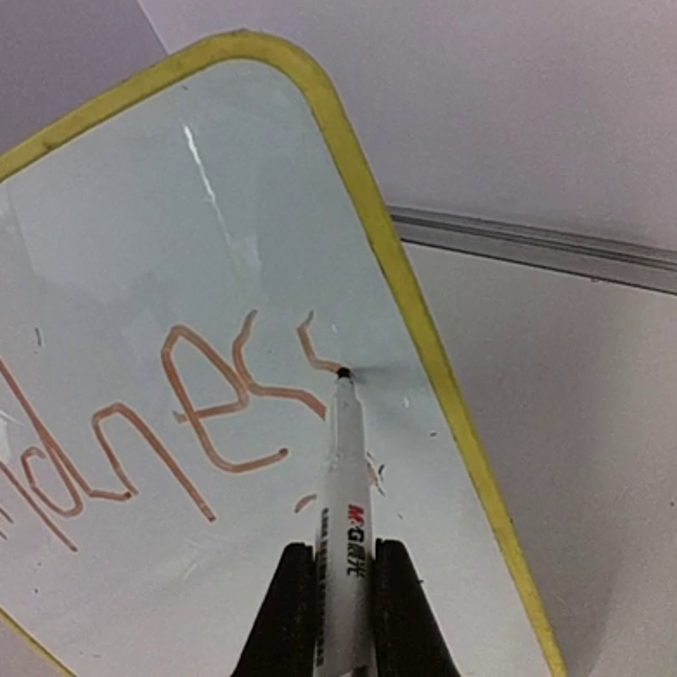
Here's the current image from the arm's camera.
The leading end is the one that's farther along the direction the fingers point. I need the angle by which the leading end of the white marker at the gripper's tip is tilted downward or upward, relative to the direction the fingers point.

6° down

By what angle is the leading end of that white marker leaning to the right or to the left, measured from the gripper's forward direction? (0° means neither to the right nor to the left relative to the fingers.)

0°

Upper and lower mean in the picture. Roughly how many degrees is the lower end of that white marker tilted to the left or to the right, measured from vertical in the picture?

1° left

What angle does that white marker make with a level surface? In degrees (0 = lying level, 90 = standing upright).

17°

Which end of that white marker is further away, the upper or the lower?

upper

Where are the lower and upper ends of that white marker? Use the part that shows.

(342, 676) and (346, 369)

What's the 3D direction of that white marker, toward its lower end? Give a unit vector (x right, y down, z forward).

x=-0.02, y=0.47, z=-0.88

